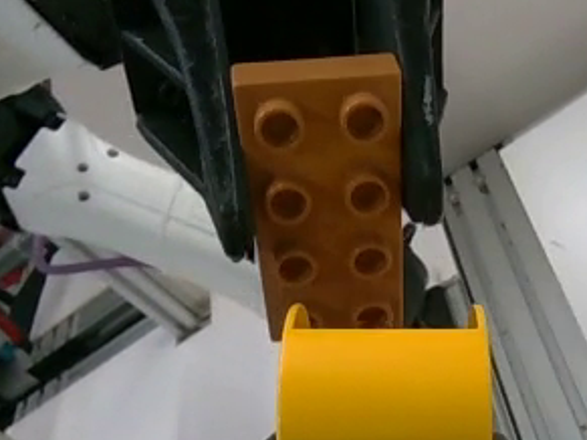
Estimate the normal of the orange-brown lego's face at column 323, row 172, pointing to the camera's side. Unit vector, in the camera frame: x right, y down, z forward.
(0.04, 0.45, -0.89)
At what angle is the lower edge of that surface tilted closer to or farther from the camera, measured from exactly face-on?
23 degrees farther
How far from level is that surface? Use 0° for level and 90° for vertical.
85 degrees
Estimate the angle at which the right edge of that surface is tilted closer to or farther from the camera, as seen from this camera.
4 degrees farther
